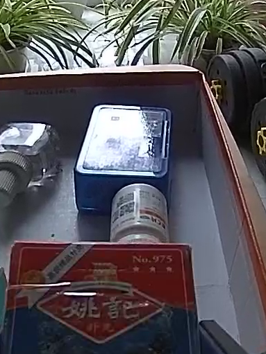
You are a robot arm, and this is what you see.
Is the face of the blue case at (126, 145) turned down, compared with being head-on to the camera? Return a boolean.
False

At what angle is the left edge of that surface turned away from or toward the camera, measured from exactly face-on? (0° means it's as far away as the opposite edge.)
3° away.

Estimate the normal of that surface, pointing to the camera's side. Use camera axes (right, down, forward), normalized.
x=-0.02, y=-0.80, z=-0.60

